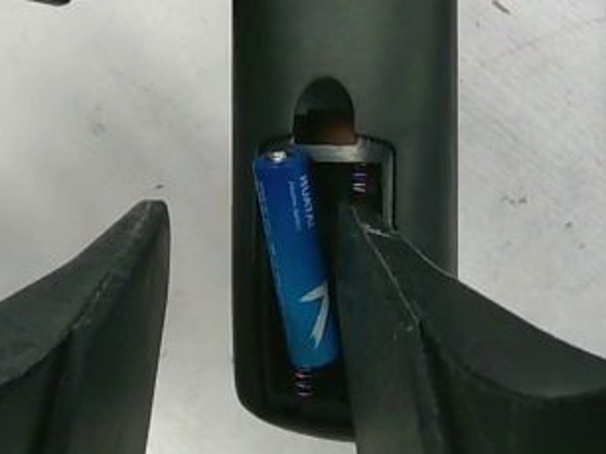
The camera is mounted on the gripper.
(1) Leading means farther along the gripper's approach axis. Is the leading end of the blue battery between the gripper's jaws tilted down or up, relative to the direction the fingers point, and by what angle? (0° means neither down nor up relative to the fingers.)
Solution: up by 46 degrees
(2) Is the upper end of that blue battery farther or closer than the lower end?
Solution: closer
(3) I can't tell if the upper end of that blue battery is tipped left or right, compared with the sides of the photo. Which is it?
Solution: left
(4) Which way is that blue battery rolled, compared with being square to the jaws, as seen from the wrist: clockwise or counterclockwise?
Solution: counterclockwise
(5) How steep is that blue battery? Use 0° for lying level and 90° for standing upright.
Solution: 34 degrees
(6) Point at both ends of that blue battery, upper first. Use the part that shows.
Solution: (278, 151) and (319, 368)
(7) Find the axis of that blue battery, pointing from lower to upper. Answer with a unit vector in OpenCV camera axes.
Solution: (-0.18, -0.95, -0.24)
